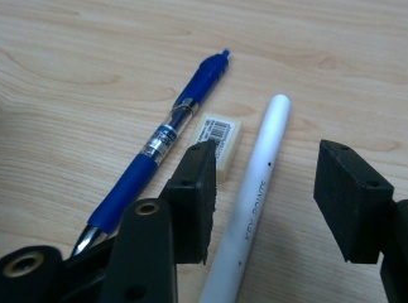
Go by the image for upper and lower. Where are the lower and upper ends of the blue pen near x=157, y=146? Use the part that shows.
x=79, y=257 and x=226, y=49

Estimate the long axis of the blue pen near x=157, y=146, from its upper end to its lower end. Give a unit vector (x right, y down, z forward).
x=-0.44, y=0.77, z=-0.46

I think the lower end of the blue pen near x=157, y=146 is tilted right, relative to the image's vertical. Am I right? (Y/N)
N

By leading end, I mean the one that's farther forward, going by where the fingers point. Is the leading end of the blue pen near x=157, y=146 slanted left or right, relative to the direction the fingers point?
Right.

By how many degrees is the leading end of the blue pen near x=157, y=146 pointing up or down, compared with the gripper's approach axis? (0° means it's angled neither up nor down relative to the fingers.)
38° up.

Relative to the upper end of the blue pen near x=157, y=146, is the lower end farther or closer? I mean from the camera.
Closer.

